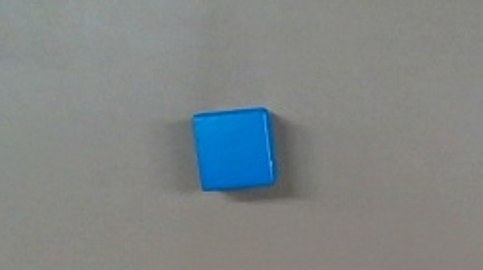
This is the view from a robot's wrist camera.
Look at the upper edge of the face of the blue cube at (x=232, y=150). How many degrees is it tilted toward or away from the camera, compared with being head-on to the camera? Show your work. Normal (right, down, forward): x=-0.09, y=0.08, z=-0.99
Result: 6 degrees toward
